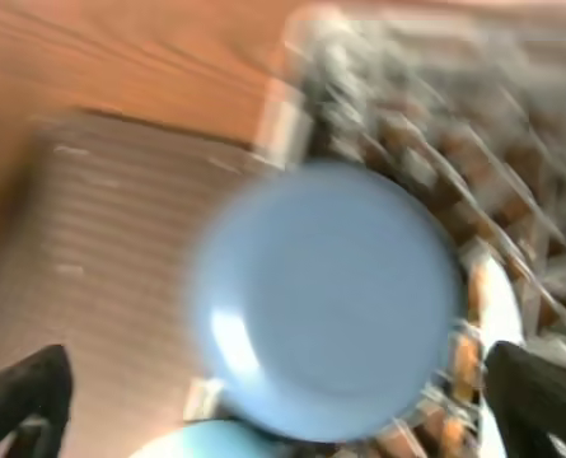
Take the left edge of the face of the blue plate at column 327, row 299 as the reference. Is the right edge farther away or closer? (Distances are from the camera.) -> Farther away
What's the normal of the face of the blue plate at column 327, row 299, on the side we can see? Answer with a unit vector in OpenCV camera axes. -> (0.19, -0.08, -0.98)
